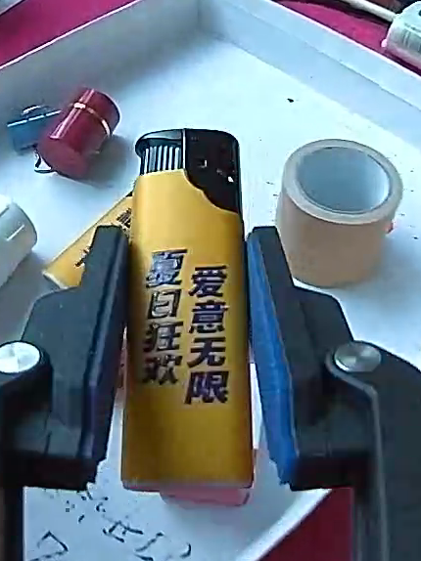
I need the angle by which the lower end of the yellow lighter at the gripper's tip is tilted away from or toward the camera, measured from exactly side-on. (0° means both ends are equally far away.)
toward by 19°

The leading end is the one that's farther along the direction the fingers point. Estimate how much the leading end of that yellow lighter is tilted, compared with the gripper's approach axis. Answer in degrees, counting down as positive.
-36

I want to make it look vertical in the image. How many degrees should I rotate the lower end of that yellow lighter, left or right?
turn it left by 2°

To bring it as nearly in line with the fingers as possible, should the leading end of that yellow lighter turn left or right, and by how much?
turn it right by 3°

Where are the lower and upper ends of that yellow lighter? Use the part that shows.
<194, 505> and <179, 129>

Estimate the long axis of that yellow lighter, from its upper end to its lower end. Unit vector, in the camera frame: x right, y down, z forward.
(0.06, 0.93, -0.35)

